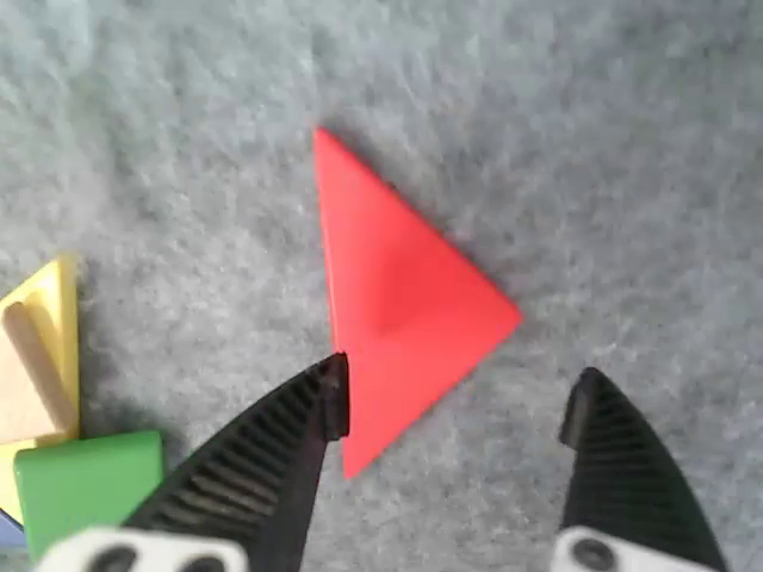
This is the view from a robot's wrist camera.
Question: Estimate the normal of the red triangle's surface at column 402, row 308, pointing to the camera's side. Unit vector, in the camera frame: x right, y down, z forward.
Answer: [0.03, 0.35, -0.94]

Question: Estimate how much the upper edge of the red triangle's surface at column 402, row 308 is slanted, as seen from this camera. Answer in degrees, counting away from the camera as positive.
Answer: -23

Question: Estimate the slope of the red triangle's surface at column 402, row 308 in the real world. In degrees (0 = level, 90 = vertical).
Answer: 1°.

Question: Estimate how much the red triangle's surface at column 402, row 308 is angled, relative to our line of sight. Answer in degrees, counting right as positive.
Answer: 4

